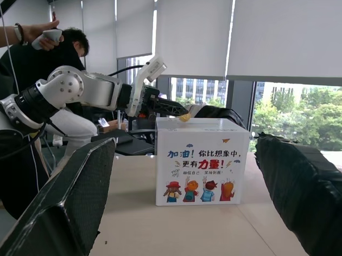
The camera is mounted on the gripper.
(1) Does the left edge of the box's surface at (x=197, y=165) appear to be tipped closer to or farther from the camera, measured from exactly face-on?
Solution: closer
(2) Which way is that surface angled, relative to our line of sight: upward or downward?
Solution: down
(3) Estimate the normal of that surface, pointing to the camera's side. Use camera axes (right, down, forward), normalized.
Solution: [0.13, 0.15, -0.98]
